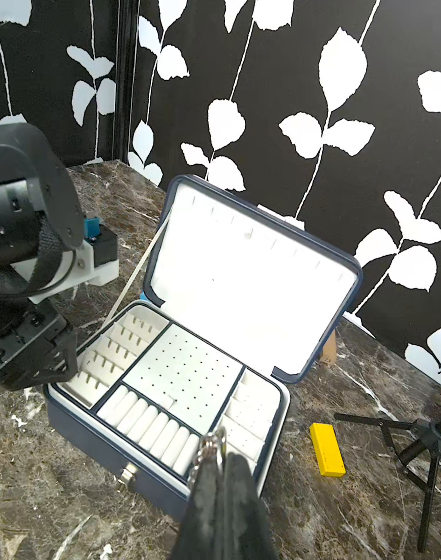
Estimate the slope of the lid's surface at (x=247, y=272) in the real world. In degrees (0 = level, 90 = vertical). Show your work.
Normal (right, down, forward): (-0.21, 0.34, -0.92)
Up: (0.26, -0.75, -0.61)
Result: 76 degrees

